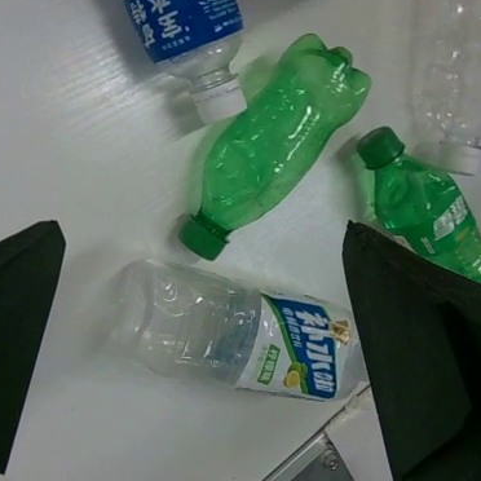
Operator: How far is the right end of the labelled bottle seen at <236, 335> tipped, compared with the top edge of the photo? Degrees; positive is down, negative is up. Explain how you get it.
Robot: Ends: right <366, 373>; left <113, 298>
Result: 17
